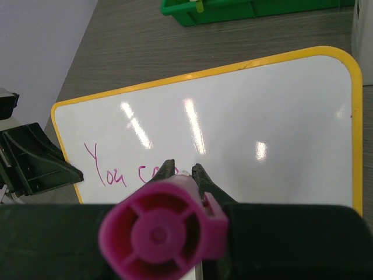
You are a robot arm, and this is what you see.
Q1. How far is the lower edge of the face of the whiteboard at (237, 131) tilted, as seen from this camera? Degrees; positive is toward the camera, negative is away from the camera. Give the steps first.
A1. Normal (right, down, forward): [-0.49, 0.30, -0.82]
Result: -17

